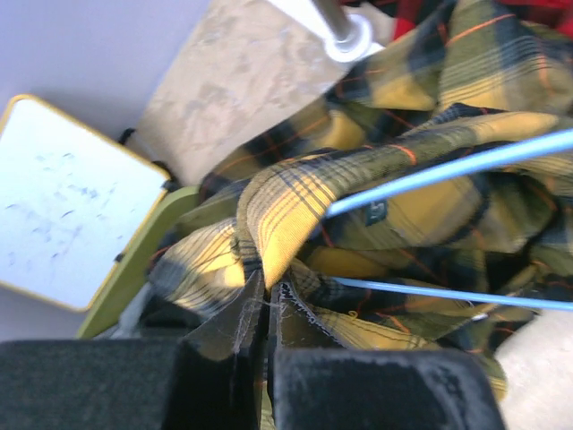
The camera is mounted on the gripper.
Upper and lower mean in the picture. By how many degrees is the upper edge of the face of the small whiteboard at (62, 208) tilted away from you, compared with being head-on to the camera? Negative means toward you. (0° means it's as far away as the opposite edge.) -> -29
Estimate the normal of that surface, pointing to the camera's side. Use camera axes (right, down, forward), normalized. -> (0.16, 0.46, -0.87)
